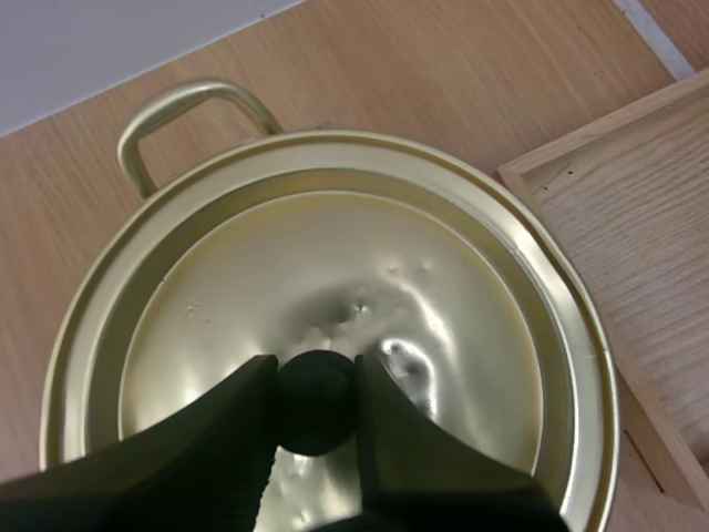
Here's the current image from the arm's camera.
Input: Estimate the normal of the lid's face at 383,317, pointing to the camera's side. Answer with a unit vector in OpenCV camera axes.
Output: (-0.08, -0.17, -0.98)
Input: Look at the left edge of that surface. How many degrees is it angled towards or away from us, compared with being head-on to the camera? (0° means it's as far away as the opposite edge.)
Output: Away by 1 degree.
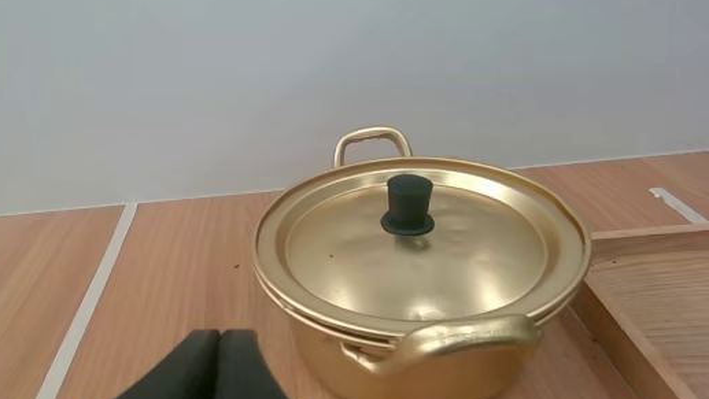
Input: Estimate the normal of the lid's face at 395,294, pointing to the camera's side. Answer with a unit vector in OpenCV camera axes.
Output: (-0.04, -0.88, -0.47)
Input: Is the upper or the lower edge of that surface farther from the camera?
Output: Upper.
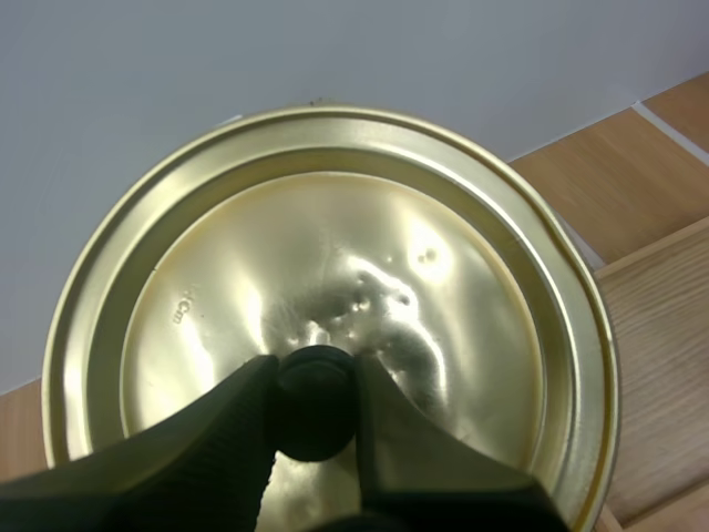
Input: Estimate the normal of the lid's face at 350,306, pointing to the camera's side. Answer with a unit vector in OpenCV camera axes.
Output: (-0.07, -0.06, -1.00)
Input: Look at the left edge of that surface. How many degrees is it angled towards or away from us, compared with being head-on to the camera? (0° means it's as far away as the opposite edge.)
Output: Away by 5 degrees.
